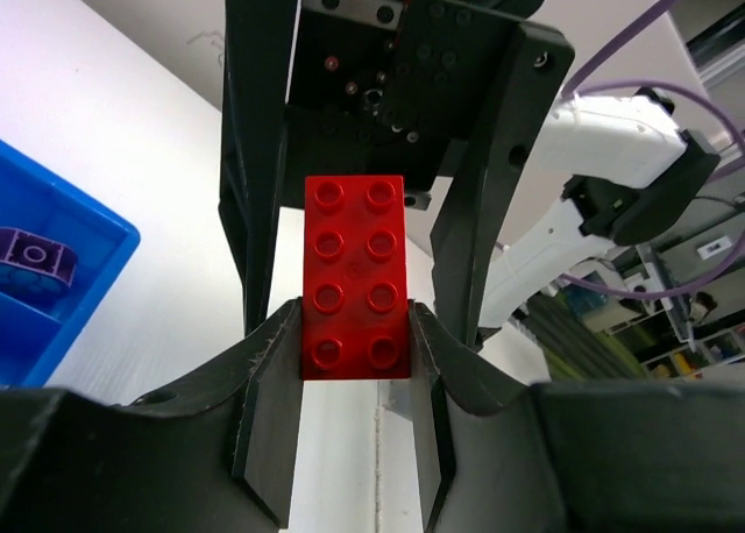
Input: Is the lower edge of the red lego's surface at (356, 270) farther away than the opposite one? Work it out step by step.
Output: Normal (right, down, forward): [0.02, -0.21, -0.98]
Result: no
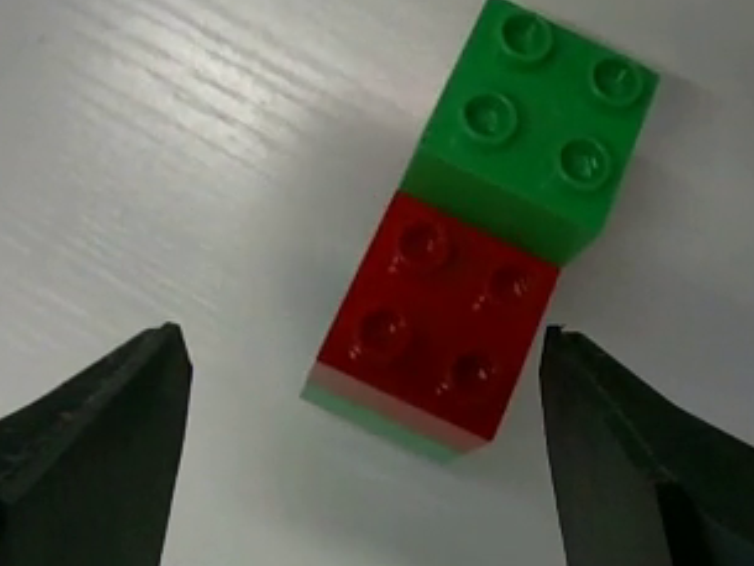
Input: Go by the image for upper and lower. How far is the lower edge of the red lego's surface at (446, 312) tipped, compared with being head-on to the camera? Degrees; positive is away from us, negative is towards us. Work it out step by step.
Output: Normal (right, down, forward): [-0.01, -0.06, -1.00]
Result: -2
